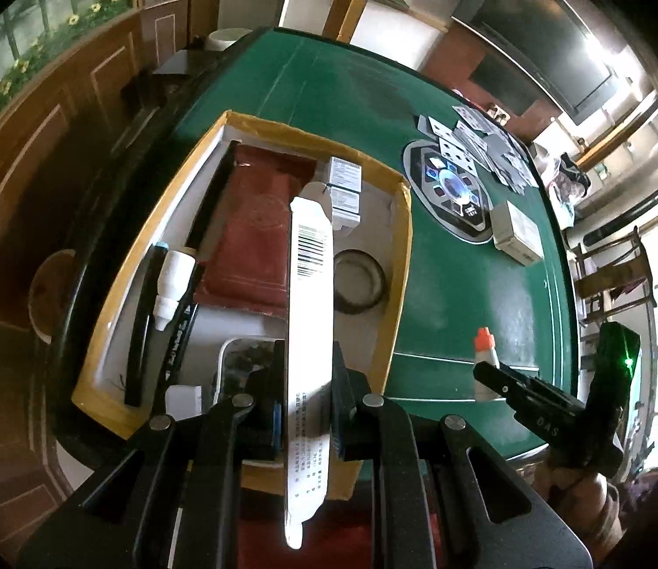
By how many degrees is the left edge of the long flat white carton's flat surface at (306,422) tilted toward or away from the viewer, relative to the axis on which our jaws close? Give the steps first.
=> Normal (right, down, forward): (0.66, -0.10, -0.74)
Line between the fingertips: (0.99, 0.01, 0.10)
Result: Toward by 36°.
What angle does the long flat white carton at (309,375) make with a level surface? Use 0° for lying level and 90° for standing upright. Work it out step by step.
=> Ends: upper (313,196); lower (303,549)
Axis, lower to upper (right, down, forward): (0.01, -0.99, 0.17)
Up: (0.31, -0.30, -0.90)
Result: 8°.
